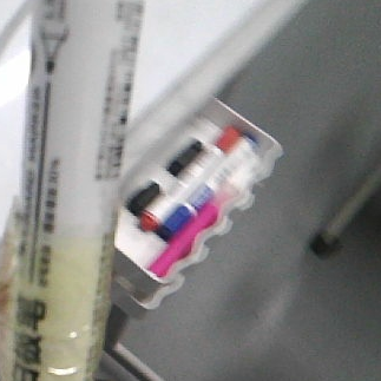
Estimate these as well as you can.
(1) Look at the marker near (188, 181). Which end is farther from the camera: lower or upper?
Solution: Upper.
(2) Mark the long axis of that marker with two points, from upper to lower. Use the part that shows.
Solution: (238, 131) and (142, 229)
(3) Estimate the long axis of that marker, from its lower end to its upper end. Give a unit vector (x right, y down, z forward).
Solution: x=0.50, y=-0.54, z=0.68
